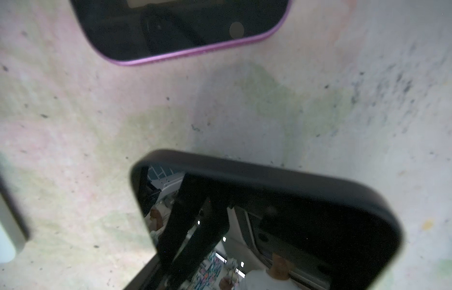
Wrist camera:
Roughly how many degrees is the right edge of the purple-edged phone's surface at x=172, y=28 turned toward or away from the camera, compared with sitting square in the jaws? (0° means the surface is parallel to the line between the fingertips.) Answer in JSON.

{"direction": "away", "degrees": 1}

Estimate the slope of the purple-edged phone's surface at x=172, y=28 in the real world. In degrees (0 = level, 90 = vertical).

2°

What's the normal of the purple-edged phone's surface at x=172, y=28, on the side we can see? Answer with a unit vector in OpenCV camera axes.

[-0.02, 0.35, -0.94]

